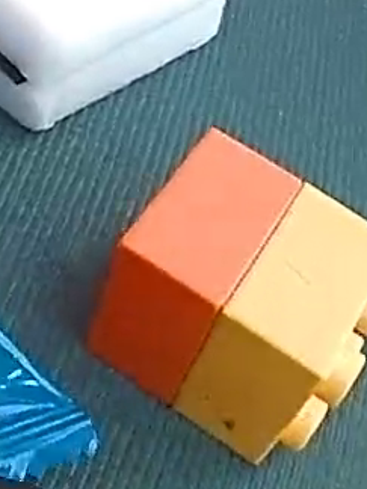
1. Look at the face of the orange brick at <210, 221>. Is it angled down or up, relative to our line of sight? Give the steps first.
Normal (right, down, forward): [0.22, -0.57, -0.79]
Result: Up
